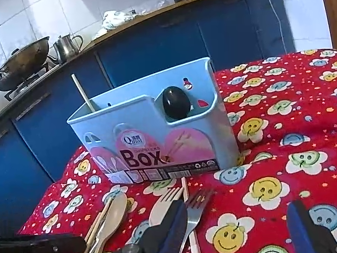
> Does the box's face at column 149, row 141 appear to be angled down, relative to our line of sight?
yes
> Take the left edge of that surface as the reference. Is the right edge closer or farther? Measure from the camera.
closer
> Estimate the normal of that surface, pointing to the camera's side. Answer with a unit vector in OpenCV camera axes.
x=-0.30, y=0.57, z=-0.77
